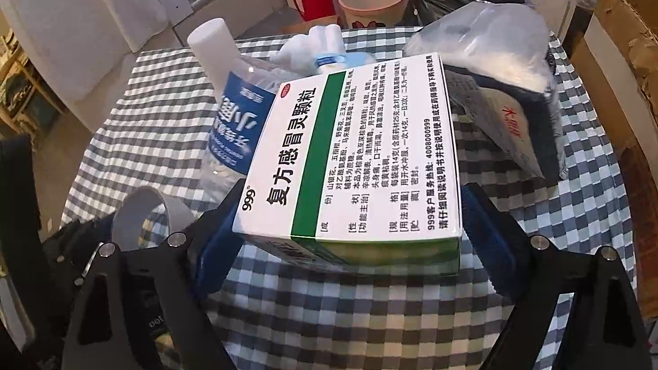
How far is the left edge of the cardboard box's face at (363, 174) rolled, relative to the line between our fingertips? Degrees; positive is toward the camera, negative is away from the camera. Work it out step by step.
Normal (right, down, forward): [-0.41, -0.45, -0.80]
Line between the fingertips: [0.99, 0.02, -0.10]
Result: -19
